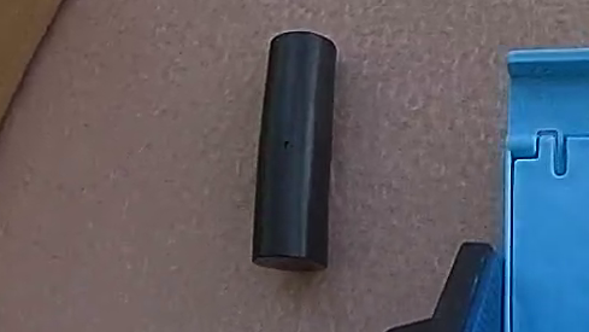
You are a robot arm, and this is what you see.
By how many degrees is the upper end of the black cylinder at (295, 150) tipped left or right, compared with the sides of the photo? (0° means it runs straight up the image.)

4 degrees right

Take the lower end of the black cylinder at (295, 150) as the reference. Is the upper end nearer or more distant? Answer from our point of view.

More distant

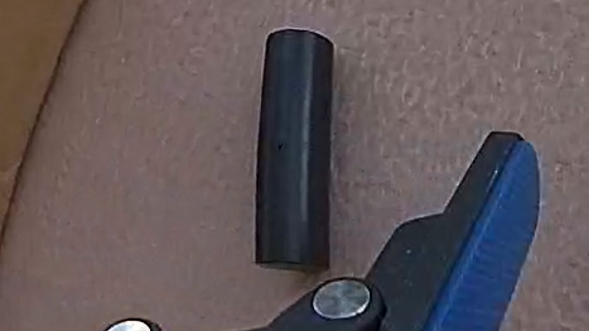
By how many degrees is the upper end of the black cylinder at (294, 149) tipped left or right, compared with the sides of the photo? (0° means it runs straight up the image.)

2 degrees right

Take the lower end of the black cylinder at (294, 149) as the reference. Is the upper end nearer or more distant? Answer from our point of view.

More distant

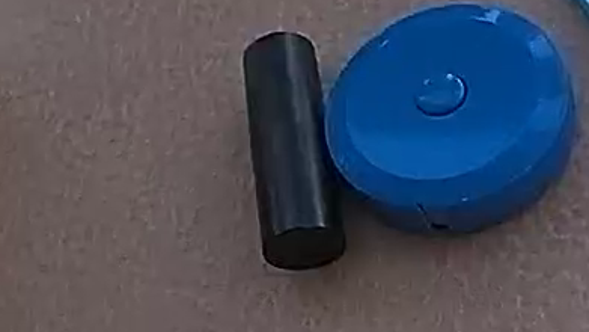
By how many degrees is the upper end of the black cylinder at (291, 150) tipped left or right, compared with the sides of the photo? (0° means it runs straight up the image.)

6 degrees left

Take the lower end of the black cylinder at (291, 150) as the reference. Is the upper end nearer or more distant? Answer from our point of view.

More distant

